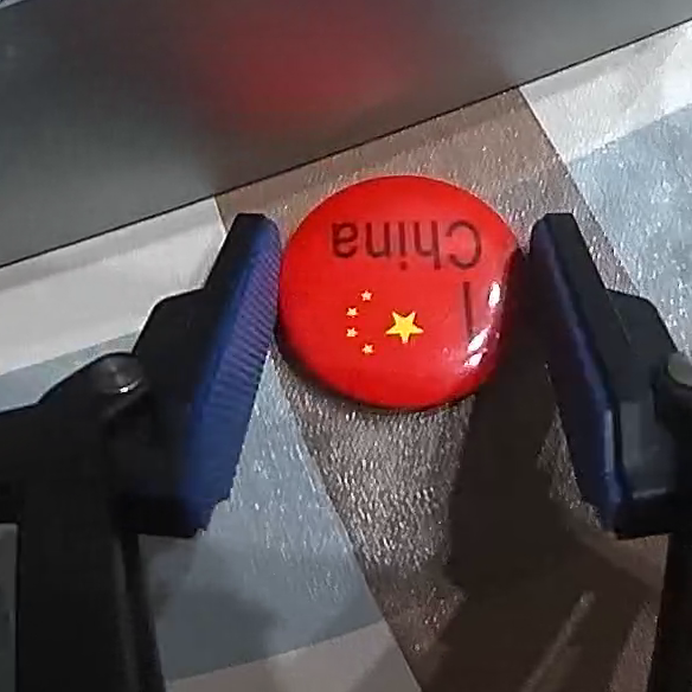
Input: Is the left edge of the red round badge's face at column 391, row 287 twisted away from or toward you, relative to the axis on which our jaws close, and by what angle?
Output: Away from me by 3 degrees
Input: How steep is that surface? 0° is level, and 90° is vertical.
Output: 5 degrees
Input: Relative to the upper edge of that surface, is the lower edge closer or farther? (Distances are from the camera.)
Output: Closer
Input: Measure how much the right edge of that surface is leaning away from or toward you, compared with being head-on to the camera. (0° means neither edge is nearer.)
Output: Toward me by 4 degrees
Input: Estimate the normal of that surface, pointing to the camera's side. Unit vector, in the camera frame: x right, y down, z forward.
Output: x=-0.12, y=-0.27, z=-0.96
